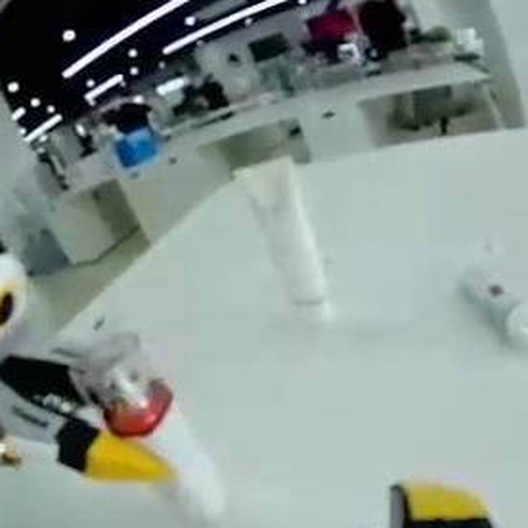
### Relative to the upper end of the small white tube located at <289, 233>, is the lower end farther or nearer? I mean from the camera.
Farther.

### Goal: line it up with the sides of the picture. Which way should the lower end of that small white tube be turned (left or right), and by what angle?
Turn it 20° left.

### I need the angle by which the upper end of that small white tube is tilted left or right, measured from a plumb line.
1° left.

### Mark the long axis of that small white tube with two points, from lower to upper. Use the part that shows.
<314, 305> and <261, 161>

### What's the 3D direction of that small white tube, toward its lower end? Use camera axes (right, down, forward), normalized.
[0.34, 0.86, 0.38]

